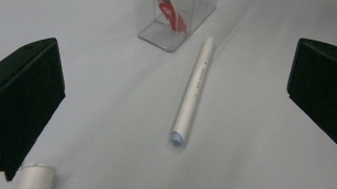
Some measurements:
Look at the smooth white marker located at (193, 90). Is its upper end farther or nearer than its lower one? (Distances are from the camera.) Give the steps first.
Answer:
Ends: upper (210, 37); lower (175, 145)
Axis, lower to upper (right, down, forward): [0.32, -0.77, 0.55]
Result: Farther.
